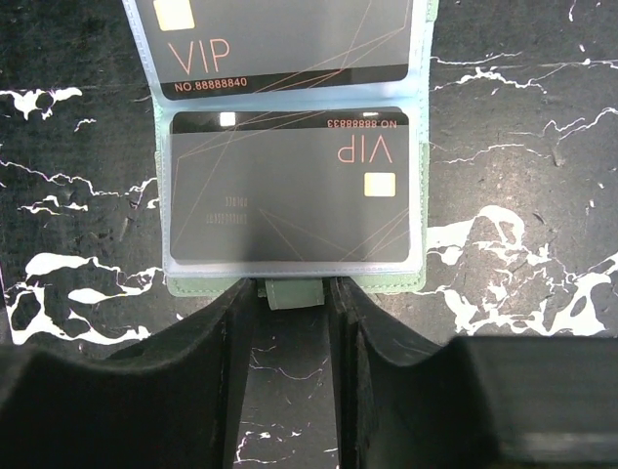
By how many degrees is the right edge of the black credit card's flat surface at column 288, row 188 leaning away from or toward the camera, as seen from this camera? 6 degrees toward the camera
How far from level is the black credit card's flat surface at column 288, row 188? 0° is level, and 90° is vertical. 4 degrees
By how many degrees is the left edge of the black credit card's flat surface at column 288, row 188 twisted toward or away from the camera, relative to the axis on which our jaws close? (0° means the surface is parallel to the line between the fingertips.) 4 degrees away from the camera
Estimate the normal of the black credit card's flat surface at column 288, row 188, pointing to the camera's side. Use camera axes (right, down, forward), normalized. x=-0.04, y=0.09, z=-0.99
